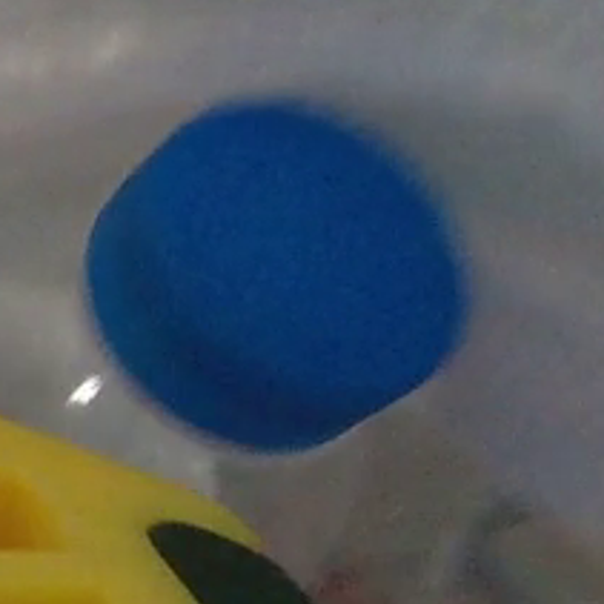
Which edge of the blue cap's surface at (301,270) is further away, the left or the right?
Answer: The right edge.
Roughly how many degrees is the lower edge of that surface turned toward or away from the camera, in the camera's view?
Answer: Toward the camera by 3 degrees.
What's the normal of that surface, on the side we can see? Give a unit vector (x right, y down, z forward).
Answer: [0.14, -0.03, -0.99]
